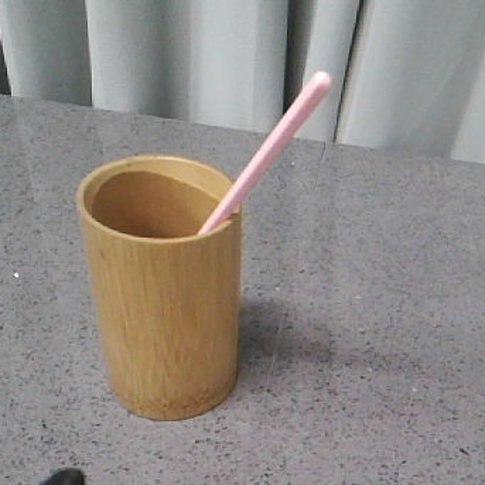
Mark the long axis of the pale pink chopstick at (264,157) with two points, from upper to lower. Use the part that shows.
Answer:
(327,74) and (203,236)
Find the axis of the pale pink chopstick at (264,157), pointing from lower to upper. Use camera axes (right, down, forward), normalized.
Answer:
x=0.46, y=-0.54, z=-0.70
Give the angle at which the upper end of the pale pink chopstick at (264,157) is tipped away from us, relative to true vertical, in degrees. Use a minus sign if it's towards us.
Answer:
-15
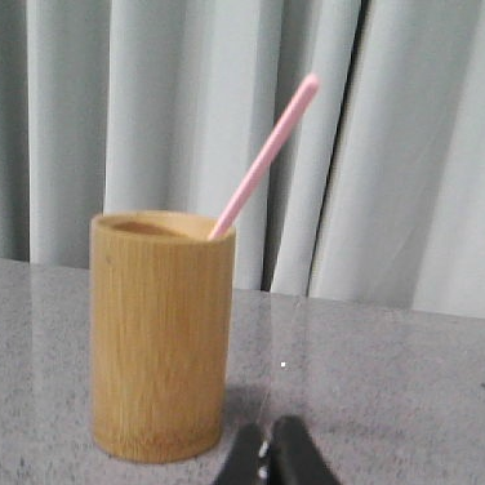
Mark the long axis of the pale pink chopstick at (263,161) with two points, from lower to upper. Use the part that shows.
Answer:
(212,241) and (316,76)
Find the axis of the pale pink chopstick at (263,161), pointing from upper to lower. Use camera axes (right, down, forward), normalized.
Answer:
x=-0.51, y=0.76, z=0.41
